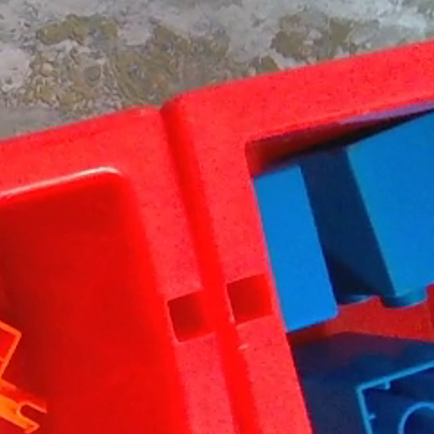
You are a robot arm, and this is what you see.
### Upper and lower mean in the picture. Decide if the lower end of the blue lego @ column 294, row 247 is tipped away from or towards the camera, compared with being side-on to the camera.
away

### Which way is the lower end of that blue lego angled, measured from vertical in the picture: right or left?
right

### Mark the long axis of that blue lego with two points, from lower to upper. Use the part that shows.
column 315, row 326 and column 273, row 170

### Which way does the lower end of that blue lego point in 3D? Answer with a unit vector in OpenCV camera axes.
[0.26, 0.96, 0.10]

